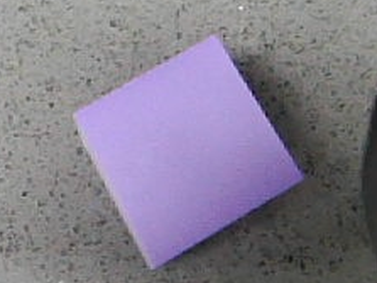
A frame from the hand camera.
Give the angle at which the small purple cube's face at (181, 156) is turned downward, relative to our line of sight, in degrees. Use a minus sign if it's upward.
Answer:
-7
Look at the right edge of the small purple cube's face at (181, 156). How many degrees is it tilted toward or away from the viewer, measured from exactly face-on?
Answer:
4° away.
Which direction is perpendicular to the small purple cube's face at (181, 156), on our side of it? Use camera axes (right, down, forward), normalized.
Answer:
[0.08, -0.13, -0.99]
